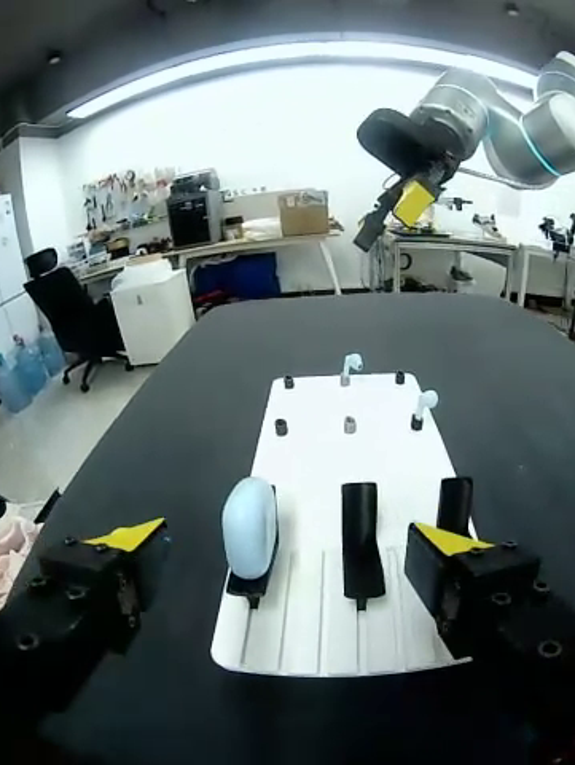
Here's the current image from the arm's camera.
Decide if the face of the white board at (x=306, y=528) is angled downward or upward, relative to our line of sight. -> Up.
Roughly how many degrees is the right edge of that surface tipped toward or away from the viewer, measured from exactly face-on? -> 5° toward.
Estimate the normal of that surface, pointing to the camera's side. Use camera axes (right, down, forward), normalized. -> x=-0.11, y=-0.86, z=-0.49
